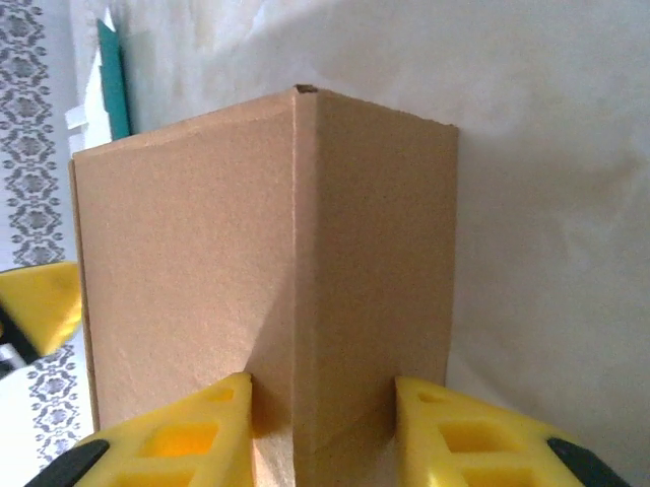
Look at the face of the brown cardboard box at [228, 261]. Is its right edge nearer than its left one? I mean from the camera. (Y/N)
Y

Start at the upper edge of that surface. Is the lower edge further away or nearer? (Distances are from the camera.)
Further away

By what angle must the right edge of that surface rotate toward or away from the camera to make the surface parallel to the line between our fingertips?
Turn it 46 deg away from the camera

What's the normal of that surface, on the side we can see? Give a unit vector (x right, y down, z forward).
(-0.72, 0.09, -0.69)

